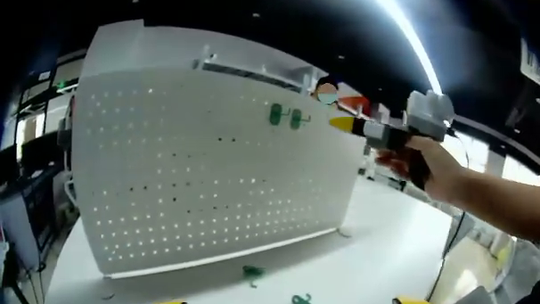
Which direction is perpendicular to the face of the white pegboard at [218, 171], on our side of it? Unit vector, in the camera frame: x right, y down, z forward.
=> [0.52, 0.18, -0.84]
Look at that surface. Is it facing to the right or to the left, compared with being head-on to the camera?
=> to the right
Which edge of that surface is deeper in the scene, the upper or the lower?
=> the lower edge
